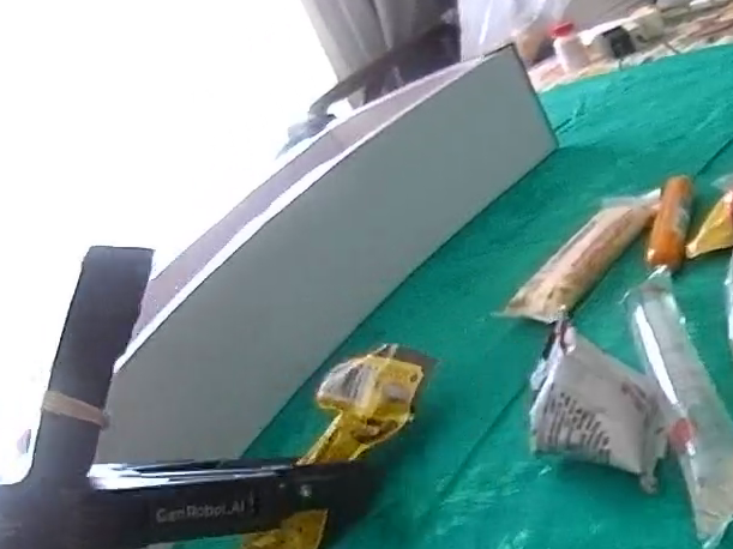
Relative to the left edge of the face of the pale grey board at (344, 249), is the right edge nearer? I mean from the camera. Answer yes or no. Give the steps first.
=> Normal (right, down, forward): x=0.47, y=-0.03, z=-0.88
Result: No
